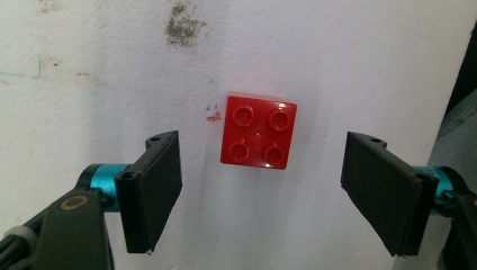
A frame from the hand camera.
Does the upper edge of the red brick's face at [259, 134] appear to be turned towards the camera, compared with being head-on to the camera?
Yes
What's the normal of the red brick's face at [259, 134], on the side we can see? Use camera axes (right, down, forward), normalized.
[0.02, 0.20, -0.98]
